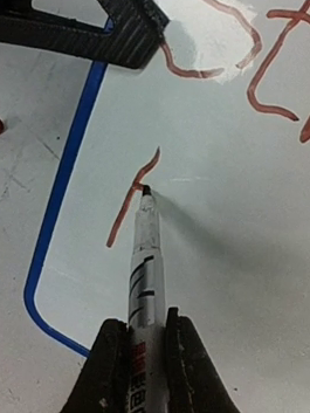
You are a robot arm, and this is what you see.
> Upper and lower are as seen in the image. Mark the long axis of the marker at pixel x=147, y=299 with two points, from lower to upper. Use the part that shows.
x=147, y=412 and x=146, y=186
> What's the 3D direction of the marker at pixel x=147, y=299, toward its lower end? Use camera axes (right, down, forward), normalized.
[0.02, 0.56, -0.83]
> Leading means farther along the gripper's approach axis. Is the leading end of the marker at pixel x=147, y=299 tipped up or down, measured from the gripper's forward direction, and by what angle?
2 degrees down
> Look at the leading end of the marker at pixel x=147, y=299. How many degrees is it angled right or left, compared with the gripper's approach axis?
0 degrees
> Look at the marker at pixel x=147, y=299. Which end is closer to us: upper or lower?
the lower end
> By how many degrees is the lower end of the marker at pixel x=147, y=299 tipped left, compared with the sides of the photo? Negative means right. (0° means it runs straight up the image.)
0
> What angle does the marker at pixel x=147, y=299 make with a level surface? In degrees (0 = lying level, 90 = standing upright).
26 degrees
